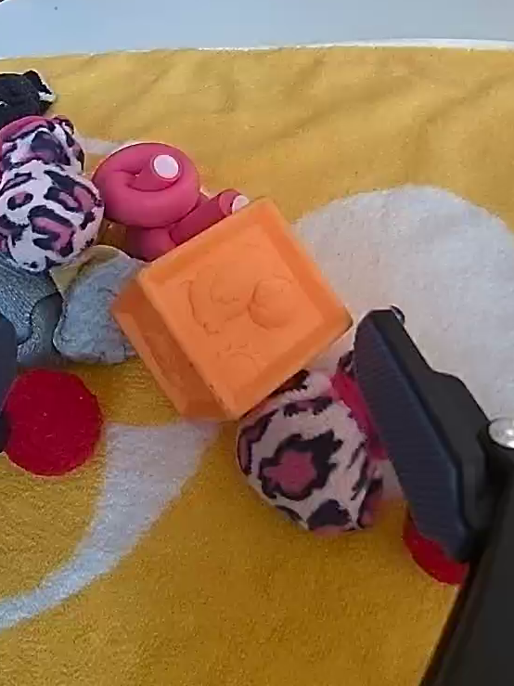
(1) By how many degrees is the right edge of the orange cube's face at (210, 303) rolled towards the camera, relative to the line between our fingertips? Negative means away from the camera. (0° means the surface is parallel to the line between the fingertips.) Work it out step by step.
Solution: Normal (right, down, forward): [0.36, -0.12, -0.92]
Line between the fingertips: [0.99, -0.02, 0.13]
Result: -14
